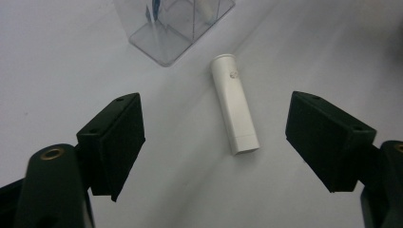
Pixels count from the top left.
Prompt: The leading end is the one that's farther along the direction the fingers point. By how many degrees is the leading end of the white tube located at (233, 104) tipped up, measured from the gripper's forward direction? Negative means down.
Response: 54

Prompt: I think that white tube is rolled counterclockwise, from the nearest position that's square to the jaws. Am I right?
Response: Yes.

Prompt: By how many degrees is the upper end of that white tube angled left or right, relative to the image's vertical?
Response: Left by 15 degrees.

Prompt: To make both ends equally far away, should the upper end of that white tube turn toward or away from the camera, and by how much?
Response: Turn it toward the camera by 20 degrees.

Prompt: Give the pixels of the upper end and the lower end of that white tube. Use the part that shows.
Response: (220, 55) and (246, 152)

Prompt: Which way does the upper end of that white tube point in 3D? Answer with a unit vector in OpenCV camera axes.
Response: (-0.20, -0.93, 0.31)

